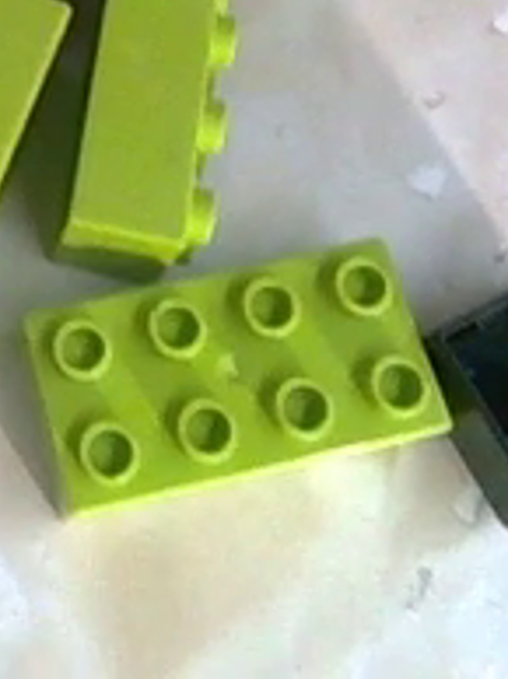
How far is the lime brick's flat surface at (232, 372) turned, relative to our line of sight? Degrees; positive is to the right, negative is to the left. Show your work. Normal (right, down, forward): (0.21, -0.19, -0.96)
Result: 11
